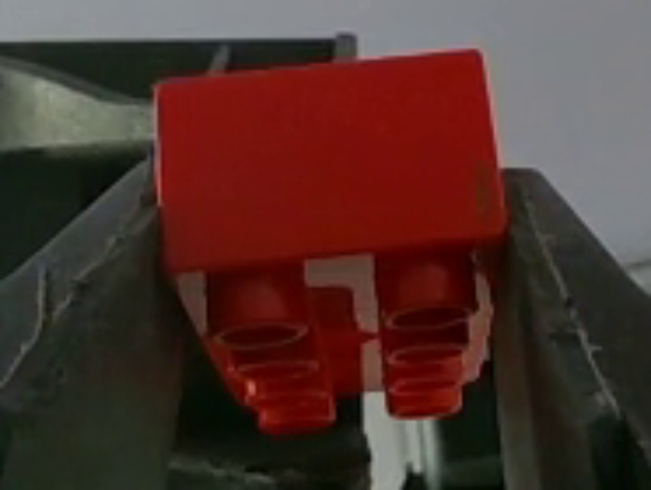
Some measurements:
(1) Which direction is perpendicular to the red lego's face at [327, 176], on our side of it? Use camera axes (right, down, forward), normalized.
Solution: [-0.07, -0.28, -0.96]
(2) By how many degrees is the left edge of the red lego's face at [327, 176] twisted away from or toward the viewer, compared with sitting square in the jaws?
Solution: 1 deg away from the viewer.
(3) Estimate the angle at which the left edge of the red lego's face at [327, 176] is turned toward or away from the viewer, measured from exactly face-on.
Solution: 4 deg away from the viewer.
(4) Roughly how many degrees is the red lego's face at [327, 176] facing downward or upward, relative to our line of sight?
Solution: 19 deg upward.
